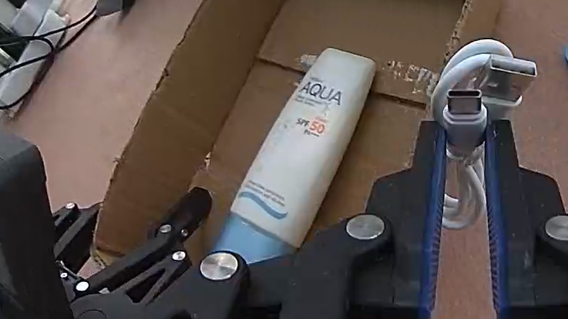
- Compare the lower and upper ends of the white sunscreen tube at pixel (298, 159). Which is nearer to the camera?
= Lower
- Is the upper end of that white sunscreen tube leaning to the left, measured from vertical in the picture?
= No
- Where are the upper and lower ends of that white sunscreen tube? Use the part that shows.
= (356, 50) and (244, 267)
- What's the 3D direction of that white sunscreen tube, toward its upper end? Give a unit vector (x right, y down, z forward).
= x=0.48, y=-0.87, z=0.15
